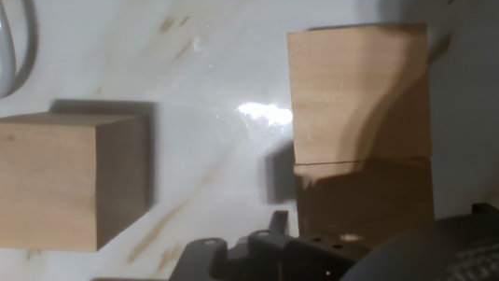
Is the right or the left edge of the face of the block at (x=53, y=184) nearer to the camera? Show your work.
Normal (right, down, forward): x=-0.16, y=0.13, z=-0.98
Result: right

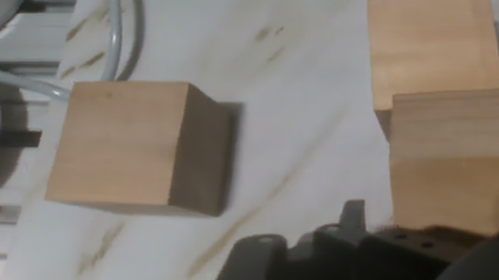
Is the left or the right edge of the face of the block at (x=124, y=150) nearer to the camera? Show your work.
Normal (right, down, forward): x=-0.34, y=-0.26, z=-0.90
Result: right

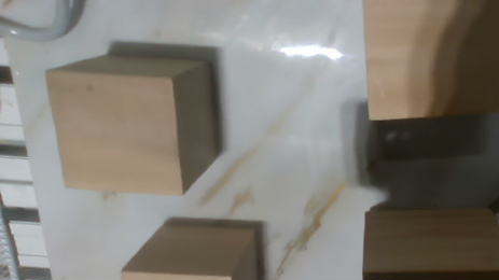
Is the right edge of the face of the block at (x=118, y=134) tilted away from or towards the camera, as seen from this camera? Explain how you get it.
Normal (right, down, forward): x=-0.24, y=0.27, z=-0.93
Result: towards

